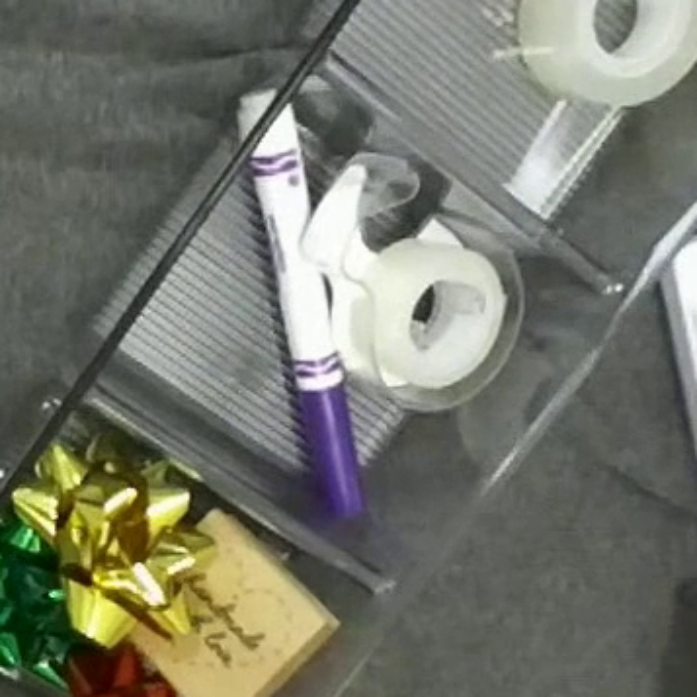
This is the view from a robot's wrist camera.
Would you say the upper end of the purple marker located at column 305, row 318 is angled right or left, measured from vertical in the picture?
Left
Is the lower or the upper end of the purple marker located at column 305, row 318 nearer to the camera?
Upper
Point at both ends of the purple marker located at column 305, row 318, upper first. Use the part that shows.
column 266, row 114 and column 343, row 518
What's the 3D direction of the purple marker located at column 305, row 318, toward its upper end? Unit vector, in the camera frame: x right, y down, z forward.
(-0.18, -0.95, -0.27)
